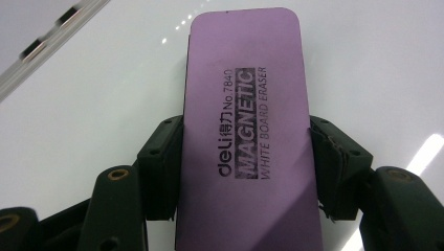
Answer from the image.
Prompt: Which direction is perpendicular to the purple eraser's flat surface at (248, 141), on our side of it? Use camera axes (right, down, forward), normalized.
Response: x=-0.09, y=-0.31, z=-0.95

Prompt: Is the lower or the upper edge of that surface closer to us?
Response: lower

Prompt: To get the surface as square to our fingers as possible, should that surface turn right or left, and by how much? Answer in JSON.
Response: {"turn": "right", "degrees": 6}

